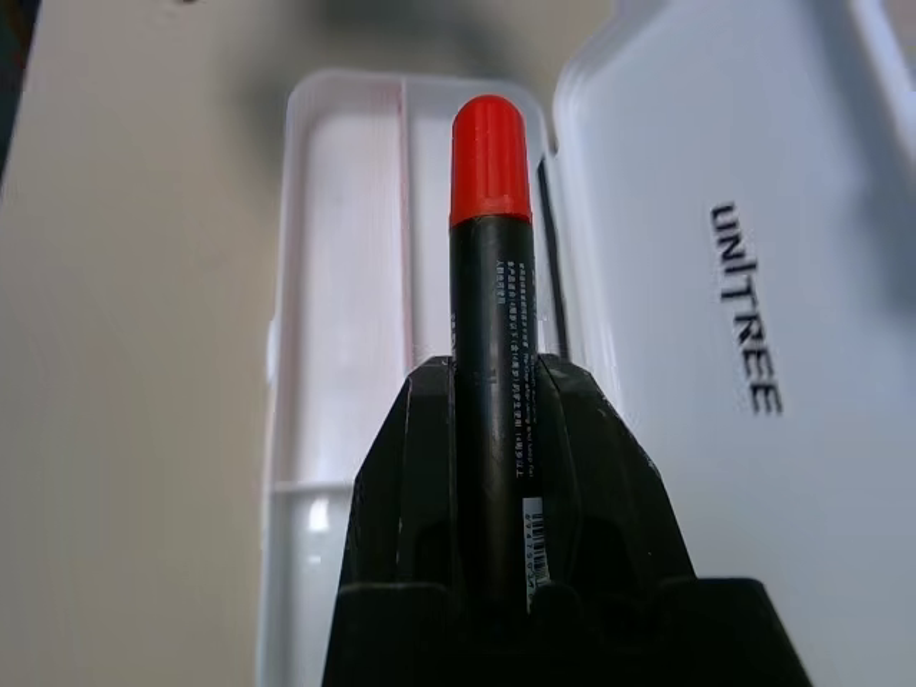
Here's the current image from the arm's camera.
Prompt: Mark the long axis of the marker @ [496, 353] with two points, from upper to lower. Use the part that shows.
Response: [489, 96] and [503, 616]

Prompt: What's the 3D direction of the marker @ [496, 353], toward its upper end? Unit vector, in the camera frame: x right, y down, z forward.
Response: (0.00, -0.96, 0.28)

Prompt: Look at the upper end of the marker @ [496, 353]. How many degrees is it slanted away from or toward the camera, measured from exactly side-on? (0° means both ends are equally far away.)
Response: Away by 19°.

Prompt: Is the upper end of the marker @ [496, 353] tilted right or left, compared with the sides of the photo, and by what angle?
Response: Left by 1°.

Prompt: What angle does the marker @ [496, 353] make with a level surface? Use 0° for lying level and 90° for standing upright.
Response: 2°.

